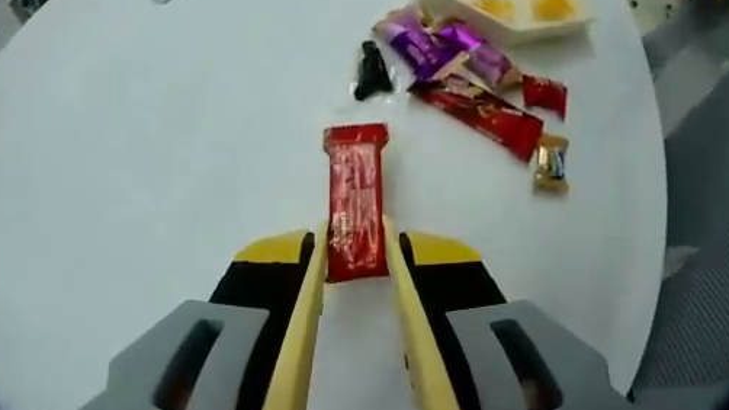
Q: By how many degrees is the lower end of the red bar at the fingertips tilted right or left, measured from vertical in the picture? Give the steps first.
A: Ends: lower [356, 283]; upper [355, 124]
Result: 0 degrees.
